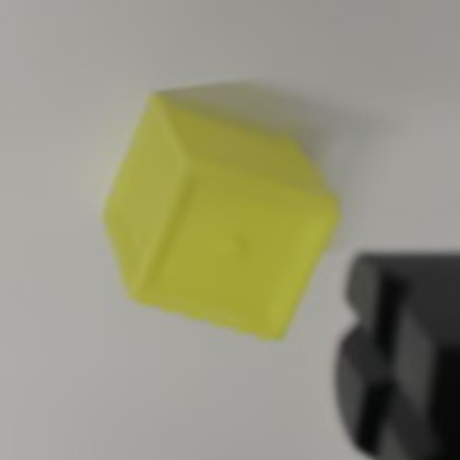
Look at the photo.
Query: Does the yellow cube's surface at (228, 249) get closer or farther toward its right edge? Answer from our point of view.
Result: Farther
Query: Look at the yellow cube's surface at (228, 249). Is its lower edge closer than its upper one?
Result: No
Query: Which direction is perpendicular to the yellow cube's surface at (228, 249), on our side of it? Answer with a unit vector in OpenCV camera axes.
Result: [0.23, 0.51, -0.83]
